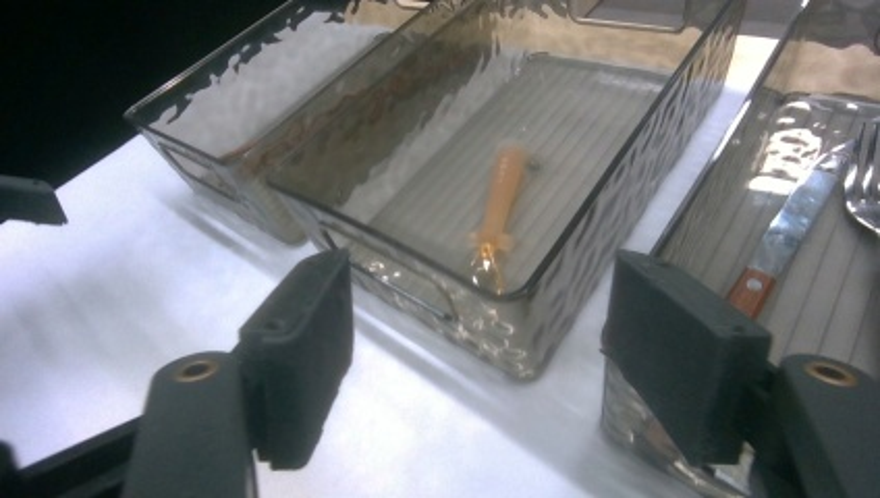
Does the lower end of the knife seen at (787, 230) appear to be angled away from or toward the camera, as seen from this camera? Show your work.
Ends: lower (739, 311); upper (843, 139)
Axis, upper to lower (right, down, forward): [-0.67, 0.64, -0.37]
Result: Toward

